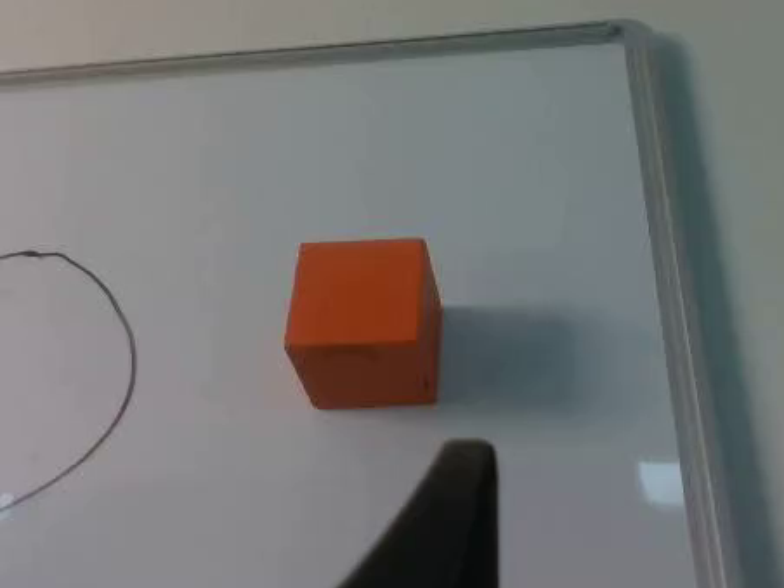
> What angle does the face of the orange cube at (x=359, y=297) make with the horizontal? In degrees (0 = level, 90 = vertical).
2 degrees
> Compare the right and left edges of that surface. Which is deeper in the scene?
left
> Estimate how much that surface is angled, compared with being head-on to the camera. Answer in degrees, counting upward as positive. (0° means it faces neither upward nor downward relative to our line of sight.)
37
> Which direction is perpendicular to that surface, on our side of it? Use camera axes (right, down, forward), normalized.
(-0.18, -0.59, -0.78)
